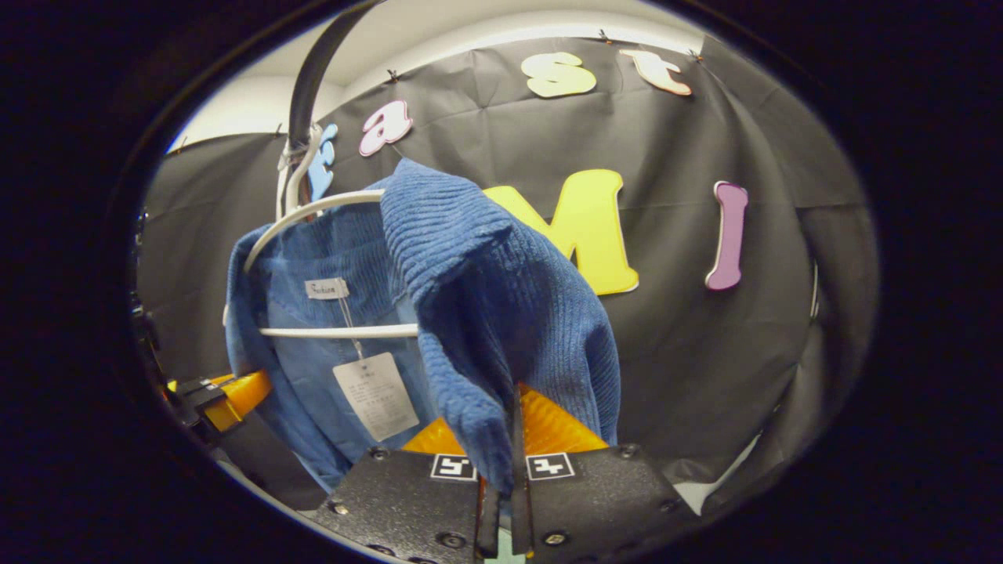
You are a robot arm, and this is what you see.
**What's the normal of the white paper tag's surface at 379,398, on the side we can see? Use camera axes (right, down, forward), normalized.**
(0.53, -0.05, -0.85)

